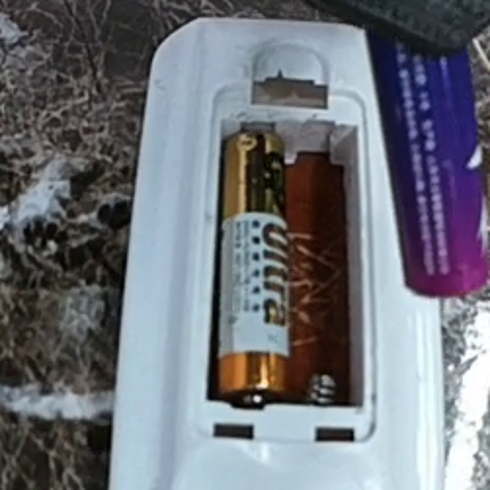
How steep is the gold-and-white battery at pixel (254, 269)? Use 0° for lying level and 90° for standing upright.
2°
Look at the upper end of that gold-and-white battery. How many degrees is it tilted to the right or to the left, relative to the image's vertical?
1° right
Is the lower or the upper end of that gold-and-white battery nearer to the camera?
lower
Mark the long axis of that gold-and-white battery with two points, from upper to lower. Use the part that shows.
(258, 132) and (251, 406)
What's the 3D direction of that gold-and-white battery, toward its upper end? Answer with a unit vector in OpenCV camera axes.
[0.03, -0.90, 0.44]
